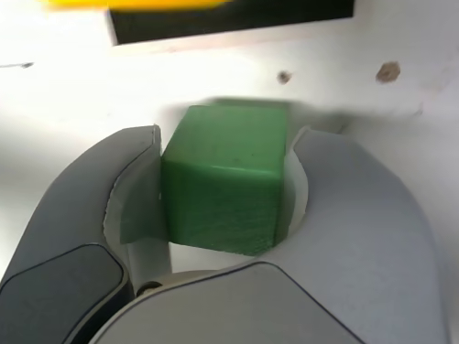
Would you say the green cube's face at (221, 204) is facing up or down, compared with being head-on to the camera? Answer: down
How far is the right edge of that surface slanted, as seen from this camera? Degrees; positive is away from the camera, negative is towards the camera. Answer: -12
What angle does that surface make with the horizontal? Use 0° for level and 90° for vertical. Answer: 4°
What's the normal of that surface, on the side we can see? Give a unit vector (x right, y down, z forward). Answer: [-0.14, 0.54, -0.83]
